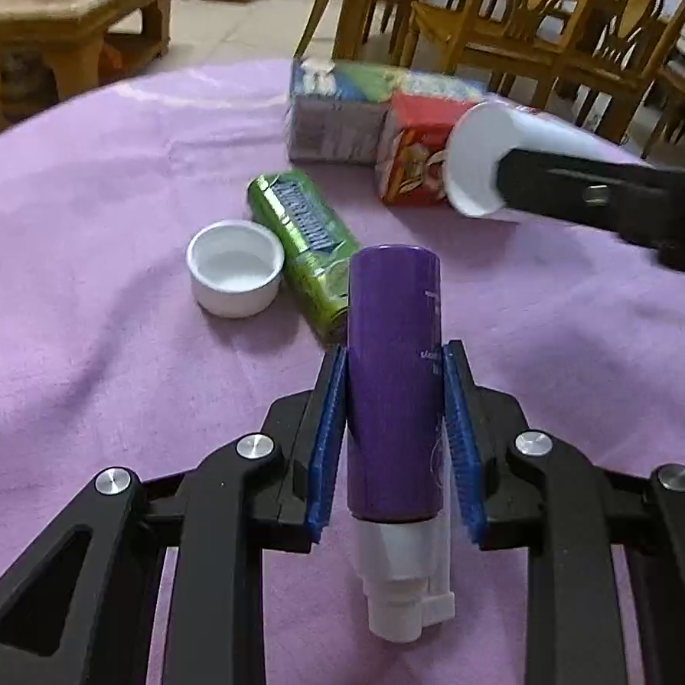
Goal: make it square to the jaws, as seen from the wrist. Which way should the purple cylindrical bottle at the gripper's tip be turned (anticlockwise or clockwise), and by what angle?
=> 0 degrees.
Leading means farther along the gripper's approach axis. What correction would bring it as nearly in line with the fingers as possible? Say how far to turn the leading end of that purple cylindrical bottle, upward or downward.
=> Turn it down by 61 degrees.
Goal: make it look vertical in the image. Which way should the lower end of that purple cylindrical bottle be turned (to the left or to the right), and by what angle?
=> 0 degrees.
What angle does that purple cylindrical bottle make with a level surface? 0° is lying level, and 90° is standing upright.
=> 30 degrees.
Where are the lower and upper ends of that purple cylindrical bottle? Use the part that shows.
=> [393, 522] and [392, 245]
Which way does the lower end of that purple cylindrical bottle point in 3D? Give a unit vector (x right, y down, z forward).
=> x=-0.01, y=1.00, z=-0.03
